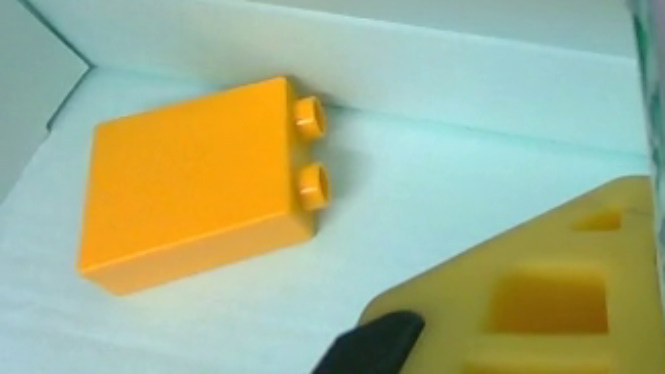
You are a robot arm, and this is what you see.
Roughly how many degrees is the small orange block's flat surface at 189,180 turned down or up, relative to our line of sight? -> Up by 21°
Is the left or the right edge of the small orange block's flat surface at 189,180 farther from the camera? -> Left
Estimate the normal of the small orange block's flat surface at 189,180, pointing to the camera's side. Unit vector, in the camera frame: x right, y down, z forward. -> x=-0.30, y=-0.31, z=-0.90
